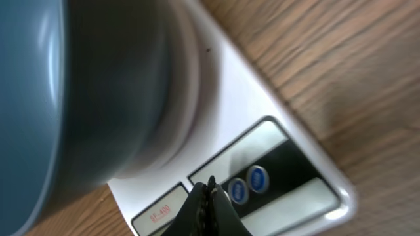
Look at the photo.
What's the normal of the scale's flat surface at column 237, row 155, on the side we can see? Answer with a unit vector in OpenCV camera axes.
(-0.45, 0.12, -0.88)
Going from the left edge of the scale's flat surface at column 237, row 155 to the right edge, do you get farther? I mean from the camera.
No
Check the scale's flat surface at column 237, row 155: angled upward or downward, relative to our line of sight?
Down
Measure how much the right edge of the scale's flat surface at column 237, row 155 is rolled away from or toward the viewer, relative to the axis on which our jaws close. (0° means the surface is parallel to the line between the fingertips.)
Toward by 27 degrees
